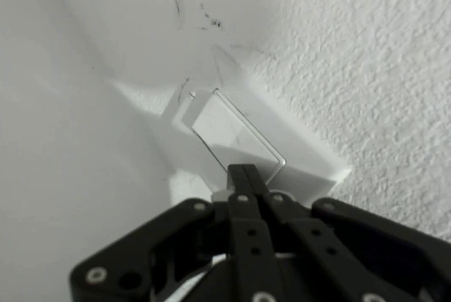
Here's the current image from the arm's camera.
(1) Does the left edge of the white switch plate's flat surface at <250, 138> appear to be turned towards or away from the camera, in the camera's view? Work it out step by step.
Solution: Normal (right, down, forward): (-0.62, -0.01, -0.79)
Result: Away
